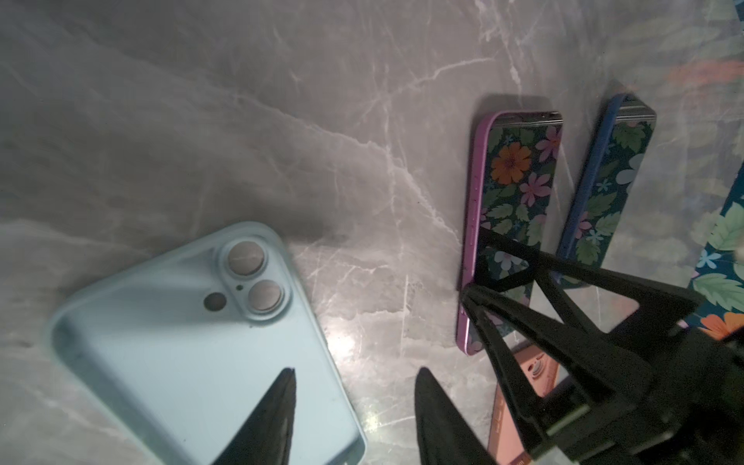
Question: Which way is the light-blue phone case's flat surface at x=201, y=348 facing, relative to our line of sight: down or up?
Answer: Down

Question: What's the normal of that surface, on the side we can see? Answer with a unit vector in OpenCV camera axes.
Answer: (0.49, 0.25, -0.83)

